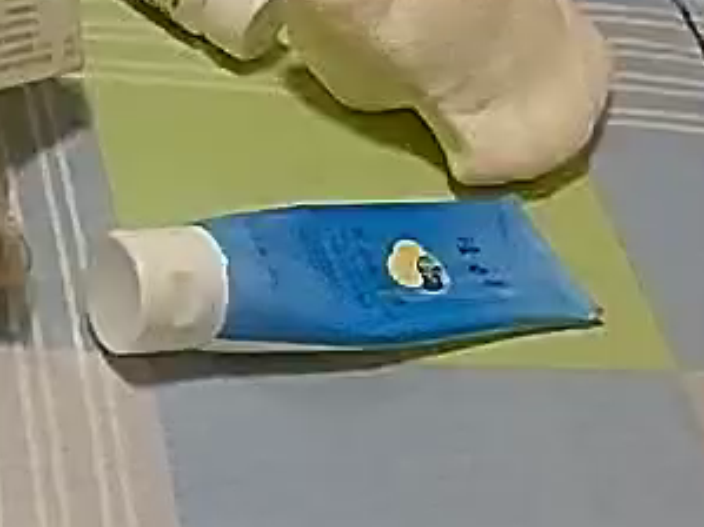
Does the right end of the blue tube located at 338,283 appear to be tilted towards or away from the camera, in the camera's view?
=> Away.
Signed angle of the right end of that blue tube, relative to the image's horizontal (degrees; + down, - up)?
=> -5
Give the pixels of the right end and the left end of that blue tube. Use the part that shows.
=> 598,260 and 77,307
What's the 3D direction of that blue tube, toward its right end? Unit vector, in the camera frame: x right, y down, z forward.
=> (0.73, -0.06, 0.69)
